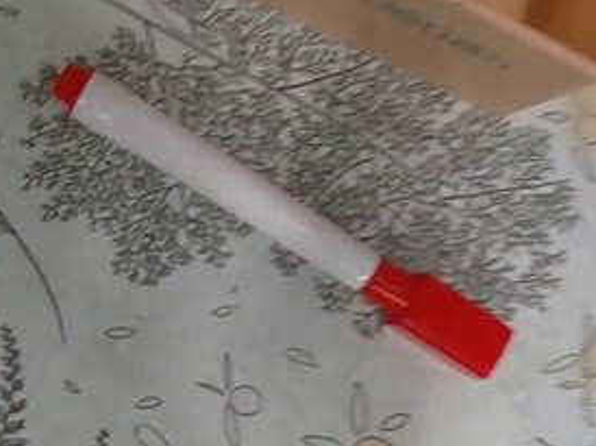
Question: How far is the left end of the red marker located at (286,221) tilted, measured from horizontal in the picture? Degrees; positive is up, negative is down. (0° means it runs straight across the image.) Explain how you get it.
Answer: Ends: left (58,76); right (500,358)
Result: 33

